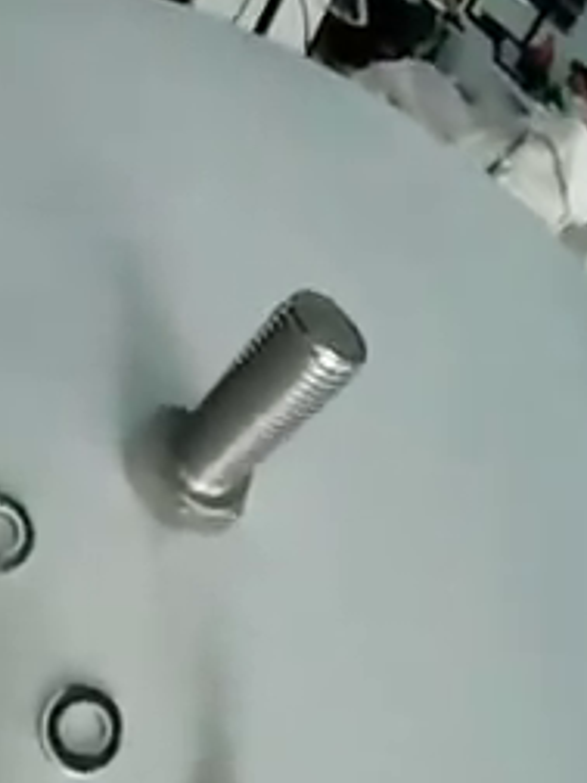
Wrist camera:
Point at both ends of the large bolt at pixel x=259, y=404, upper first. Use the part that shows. x=343, y=313 and x=168, y=494
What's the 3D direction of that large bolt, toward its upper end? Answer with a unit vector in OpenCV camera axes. [0.60, -0.56, -0.57]
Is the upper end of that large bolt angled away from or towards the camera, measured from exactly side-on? Towards
